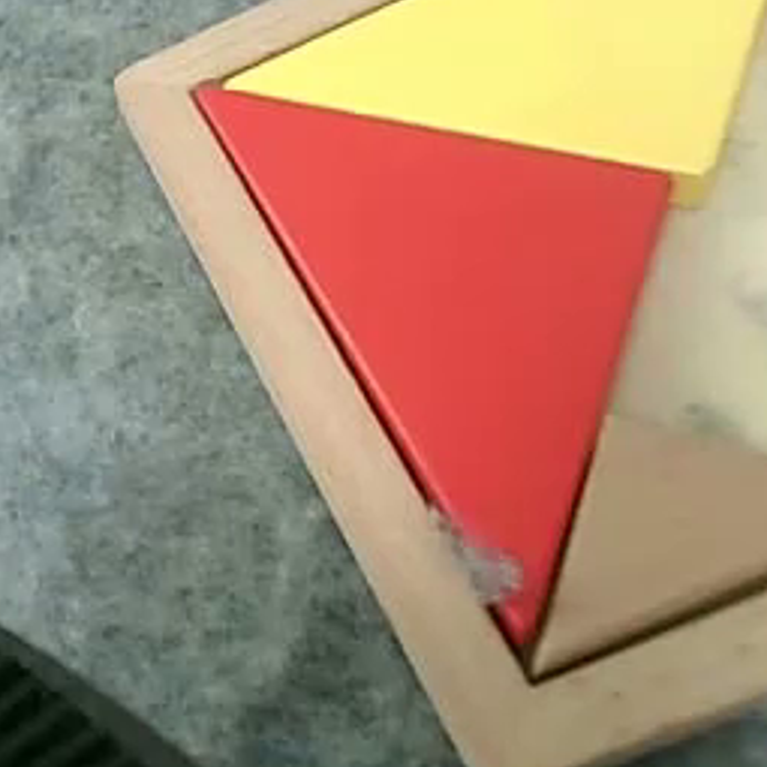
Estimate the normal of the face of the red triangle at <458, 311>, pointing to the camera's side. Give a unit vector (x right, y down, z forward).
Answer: x=-0.03, y=-0.45, z=-0.89
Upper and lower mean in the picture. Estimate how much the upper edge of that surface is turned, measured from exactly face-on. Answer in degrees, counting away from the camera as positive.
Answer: 30
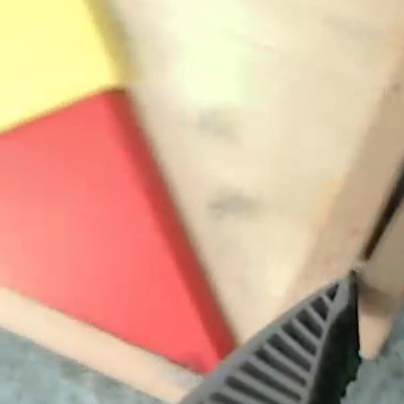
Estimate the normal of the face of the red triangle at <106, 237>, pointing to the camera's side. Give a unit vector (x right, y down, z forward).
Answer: x=-0.43, y=0.14, z=-0.89
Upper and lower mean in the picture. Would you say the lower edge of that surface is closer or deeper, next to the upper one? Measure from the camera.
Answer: deeper
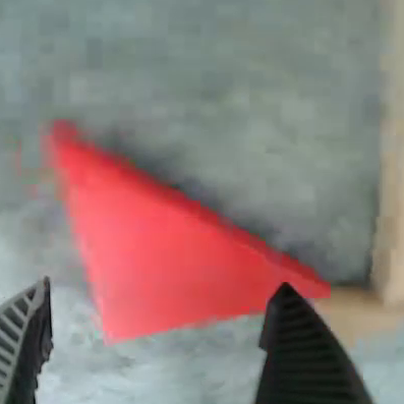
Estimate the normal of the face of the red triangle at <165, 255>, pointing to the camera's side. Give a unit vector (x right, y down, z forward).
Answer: x=0.28, y=0.55, z=-0.78
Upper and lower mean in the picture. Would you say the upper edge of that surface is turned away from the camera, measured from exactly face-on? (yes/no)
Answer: no
